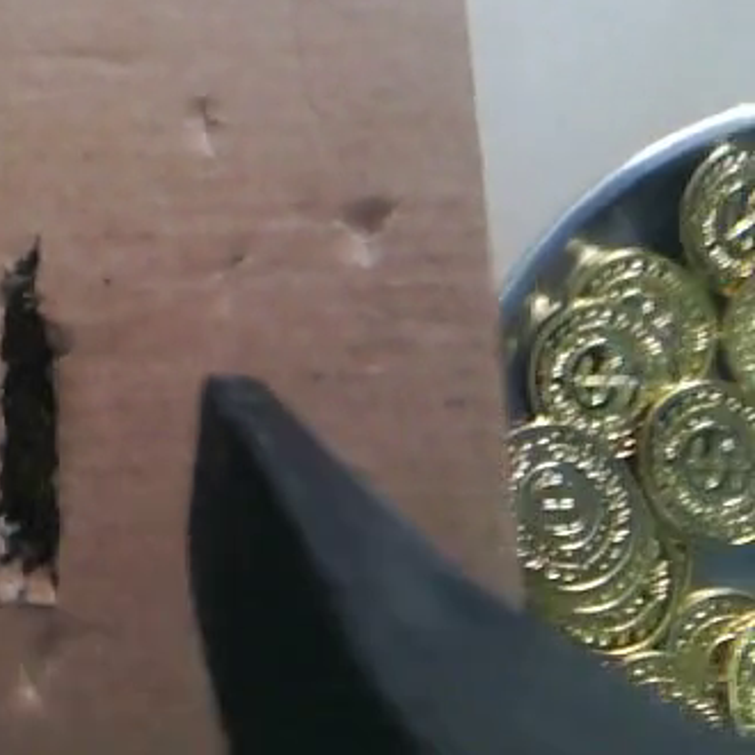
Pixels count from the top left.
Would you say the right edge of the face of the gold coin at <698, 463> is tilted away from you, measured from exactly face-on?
Yes
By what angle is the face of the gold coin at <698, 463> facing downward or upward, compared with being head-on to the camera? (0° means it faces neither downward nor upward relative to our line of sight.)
0 deg
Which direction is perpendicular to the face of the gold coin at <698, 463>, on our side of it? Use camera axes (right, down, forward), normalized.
x=0.27, y=-0.04, z=-0.96
